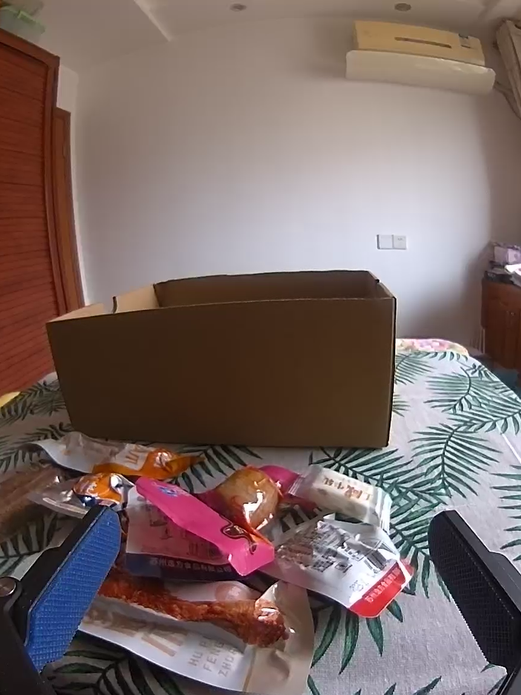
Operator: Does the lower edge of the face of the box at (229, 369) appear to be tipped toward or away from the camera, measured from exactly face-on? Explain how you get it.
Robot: Normal (right, down, forward): [-0.19, 0.33, -0.93]
Result: Away from the camera
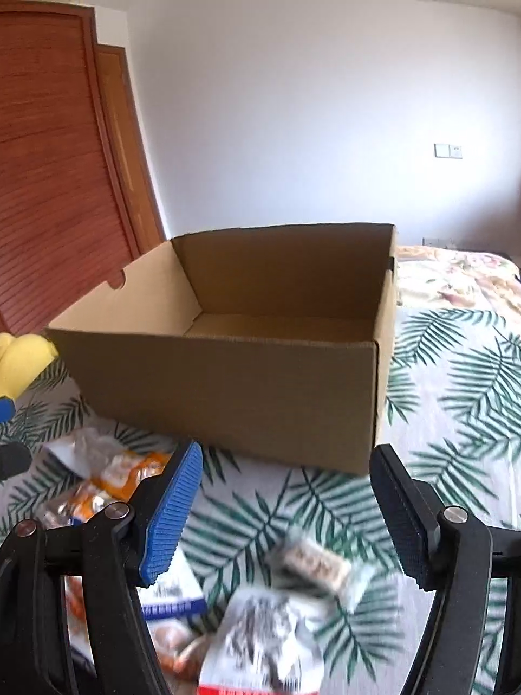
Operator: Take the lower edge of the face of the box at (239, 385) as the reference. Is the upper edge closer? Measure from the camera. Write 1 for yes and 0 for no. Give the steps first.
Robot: Normal (right, down, forward): [-0.36, 0.61, -0.70]
Result: 1
